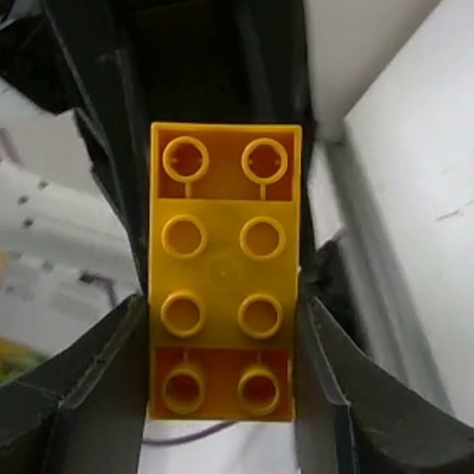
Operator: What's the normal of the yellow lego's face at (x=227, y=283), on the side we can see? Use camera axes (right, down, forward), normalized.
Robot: [-0.04, 0.06, -1.00]
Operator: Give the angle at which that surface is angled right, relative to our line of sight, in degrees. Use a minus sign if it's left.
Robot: -3
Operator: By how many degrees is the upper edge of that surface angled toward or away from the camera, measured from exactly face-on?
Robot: toward by 7 degrees
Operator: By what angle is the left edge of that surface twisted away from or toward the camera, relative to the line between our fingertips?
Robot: away by 1 degree
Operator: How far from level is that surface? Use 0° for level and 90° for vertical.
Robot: 67 degrees
